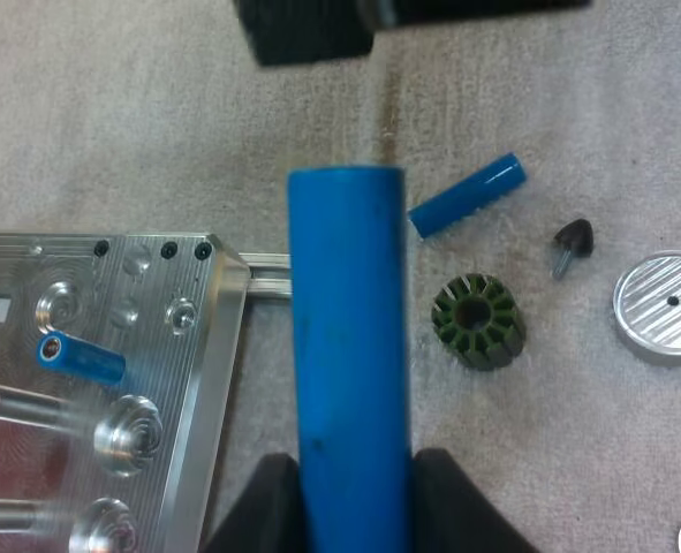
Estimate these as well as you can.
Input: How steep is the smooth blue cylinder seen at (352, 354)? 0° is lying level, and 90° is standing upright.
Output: 23 degrees
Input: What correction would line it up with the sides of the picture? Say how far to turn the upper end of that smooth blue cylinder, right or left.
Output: Turn it right by 2 degrees
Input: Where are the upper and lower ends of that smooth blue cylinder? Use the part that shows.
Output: (345, 168) and (359, 552)
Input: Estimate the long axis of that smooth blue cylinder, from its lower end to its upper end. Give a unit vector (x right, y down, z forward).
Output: [-0.04, -1.00, -0.07]
